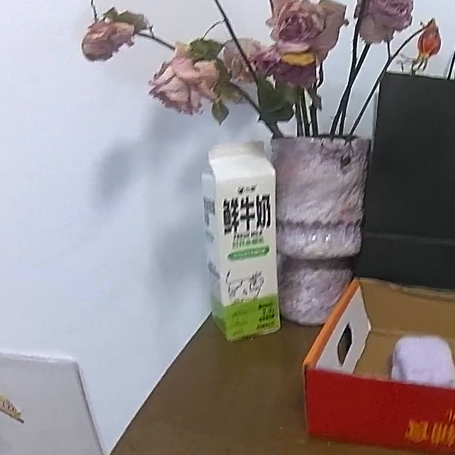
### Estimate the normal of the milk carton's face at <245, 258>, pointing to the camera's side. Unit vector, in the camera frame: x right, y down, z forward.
(0.28, 0.19, -0.94)

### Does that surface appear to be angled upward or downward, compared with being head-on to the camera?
Downward

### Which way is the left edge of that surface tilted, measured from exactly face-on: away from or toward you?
Toward me

